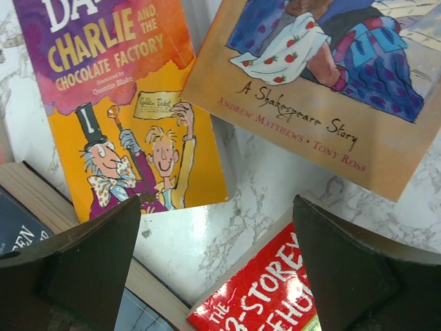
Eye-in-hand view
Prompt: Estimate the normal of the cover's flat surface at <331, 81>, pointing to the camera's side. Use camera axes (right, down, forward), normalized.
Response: [-0.22, 0.03, -0.98]

